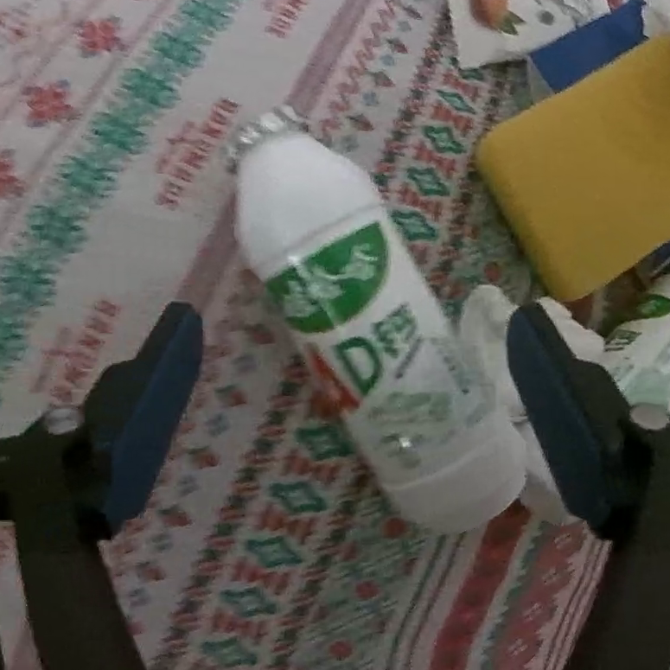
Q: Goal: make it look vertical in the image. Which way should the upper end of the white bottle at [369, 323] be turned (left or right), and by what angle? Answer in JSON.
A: {"turn": "right", "degrees": 30}
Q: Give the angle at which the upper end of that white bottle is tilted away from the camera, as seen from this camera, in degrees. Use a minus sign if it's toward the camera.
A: -3
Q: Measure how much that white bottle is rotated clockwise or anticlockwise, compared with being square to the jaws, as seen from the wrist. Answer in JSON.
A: {"direction": "anticlockwise", "degrees": 33}
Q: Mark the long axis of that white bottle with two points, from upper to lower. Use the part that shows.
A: [258, 118] and [487, 521]
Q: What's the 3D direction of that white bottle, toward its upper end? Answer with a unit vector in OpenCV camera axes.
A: (-0.48, -0.87, -0.03)
